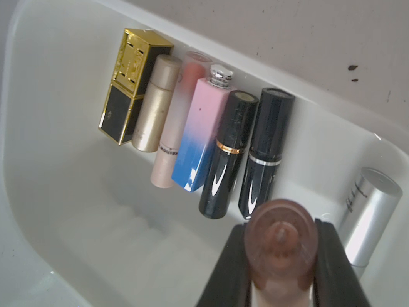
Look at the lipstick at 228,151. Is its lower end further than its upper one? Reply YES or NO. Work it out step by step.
Ends: lower 210,218; upper 245,92
Axis, upper to lower (right, down, forward): [-0.21, 0.84, 0.50]
Result: YES
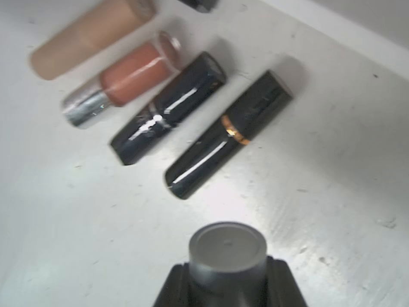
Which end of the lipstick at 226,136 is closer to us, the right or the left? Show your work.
Ends: left 170,190; right 282,83
Axis, right to left (right, down, forward): [-0.68, 0.61, 0.42]
Result: the right end
